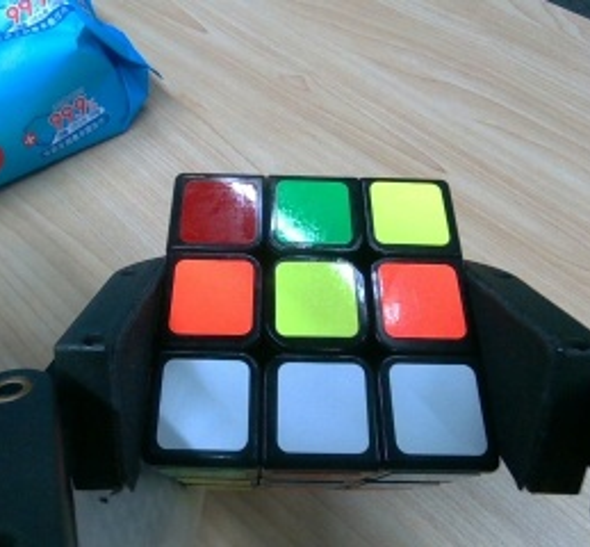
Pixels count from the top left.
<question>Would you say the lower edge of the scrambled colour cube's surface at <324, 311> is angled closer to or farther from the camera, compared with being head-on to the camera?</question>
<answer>closer to the camera</answer>
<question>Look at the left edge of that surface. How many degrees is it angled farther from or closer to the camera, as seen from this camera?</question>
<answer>9 degrees closer to the camera</answer>
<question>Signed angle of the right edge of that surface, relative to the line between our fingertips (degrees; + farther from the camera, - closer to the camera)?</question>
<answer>1</answer>
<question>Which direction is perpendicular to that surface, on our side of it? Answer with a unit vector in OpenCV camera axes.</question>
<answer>(0.09, -0.47, -0.88)</answer>
